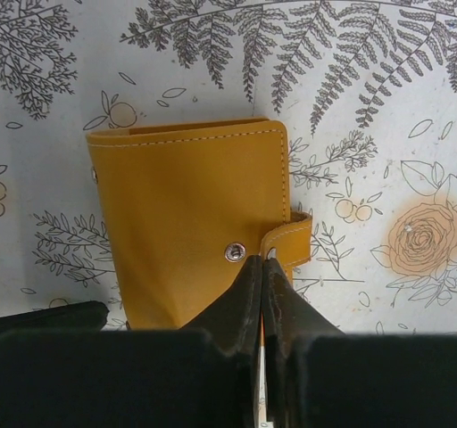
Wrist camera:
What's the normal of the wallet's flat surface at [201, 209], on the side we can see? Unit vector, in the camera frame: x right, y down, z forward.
x=0.07, y=0.33, z=-0.94
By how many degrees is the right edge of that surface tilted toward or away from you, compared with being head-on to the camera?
0°
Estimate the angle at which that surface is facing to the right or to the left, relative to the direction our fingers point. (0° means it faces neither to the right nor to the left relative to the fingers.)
to the right by 11°
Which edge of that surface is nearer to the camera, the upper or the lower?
the upper edge
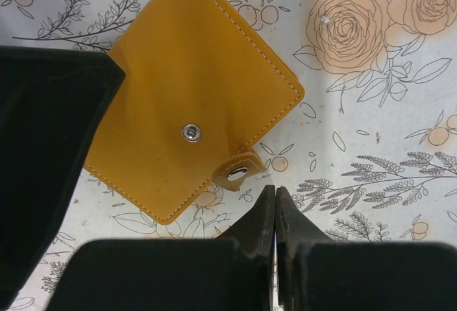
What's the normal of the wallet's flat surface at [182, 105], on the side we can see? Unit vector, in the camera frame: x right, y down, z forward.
x=-0.13, y=0.38, z=-0.92
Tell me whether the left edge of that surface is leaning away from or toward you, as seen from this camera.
away from me
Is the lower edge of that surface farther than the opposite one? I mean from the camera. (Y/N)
Y
